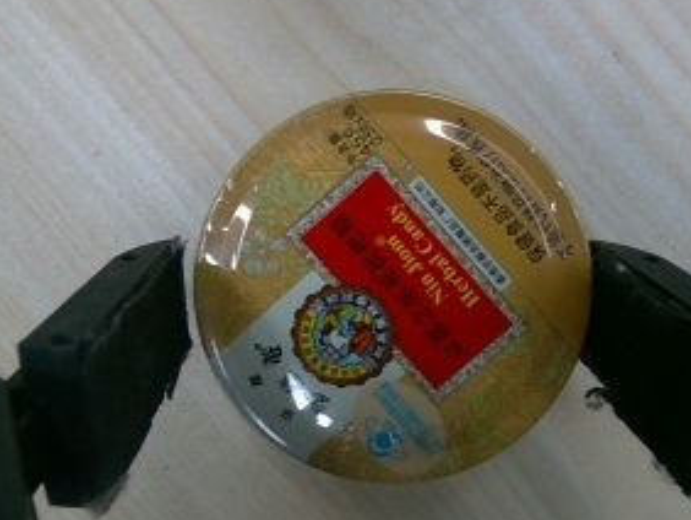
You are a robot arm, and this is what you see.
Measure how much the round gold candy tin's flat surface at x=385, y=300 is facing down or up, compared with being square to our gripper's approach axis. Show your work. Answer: Normal (right, down, forward): x=0.02, y=0.09, z=-1.00
Fingers: x=-0.02, y=-0.35, z=0.94
Result: Up by 15 degrees
